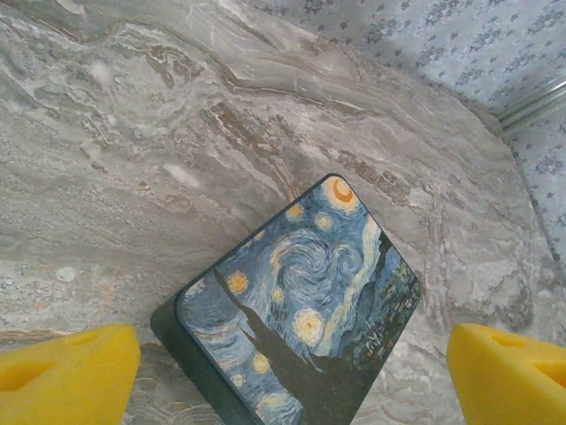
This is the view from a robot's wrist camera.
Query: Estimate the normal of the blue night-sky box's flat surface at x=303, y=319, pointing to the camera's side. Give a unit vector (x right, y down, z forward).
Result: [0.52, -0.34, -0.78]
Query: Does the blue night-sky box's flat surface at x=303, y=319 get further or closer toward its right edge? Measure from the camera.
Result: further
